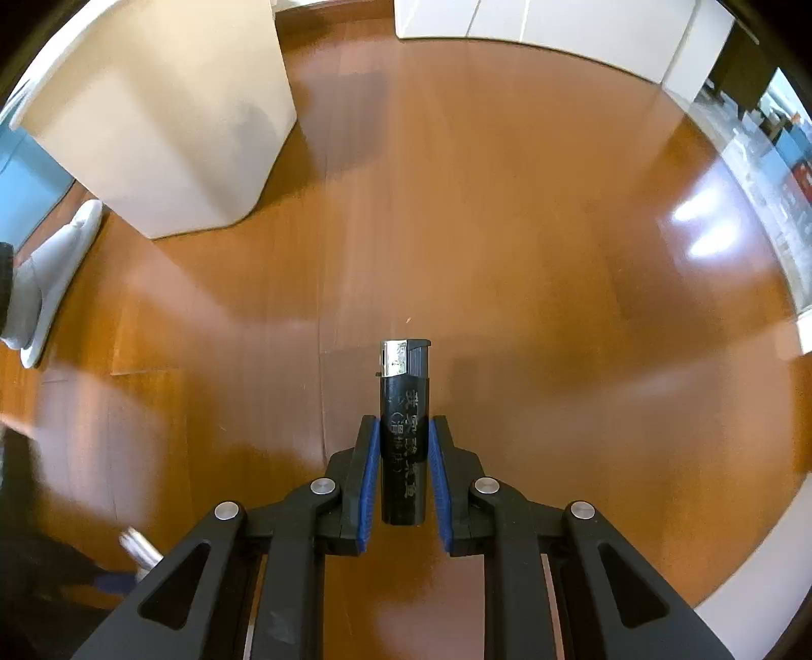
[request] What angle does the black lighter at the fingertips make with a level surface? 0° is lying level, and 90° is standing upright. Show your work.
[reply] Ends: upper (x=404, y=339); lower (x=405, y=526)
Axis, lower to upper (right, down, forward): [-0.01, -1.00, 0.04]
Up: [-0.01, -0.32, -0.95]
Result: 16 degrees.
